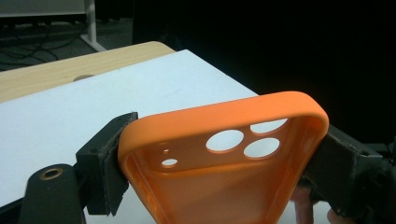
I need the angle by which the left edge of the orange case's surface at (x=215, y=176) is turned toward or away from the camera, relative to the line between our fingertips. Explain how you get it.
Normal (right, down, forward): x=0.08, y=0.63, z=-0.77
Line between the fingertips: x=1.00, y=0.00, z=0.00
Result: Toward by 5 degrees
